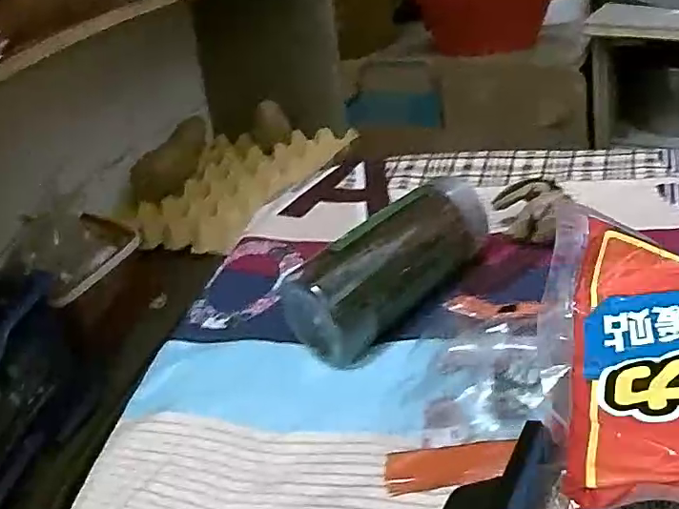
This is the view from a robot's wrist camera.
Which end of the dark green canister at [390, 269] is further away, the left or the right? the right end
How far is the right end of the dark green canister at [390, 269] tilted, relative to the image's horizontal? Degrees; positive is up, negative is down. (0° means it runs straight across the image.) 37
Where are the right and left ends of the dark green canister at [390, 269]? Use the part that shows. [485, 200] and [298, 342]
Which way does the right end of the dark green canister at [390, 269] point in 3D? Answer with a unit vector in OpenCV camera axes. x=0.74, y=-0.49, z=0.46
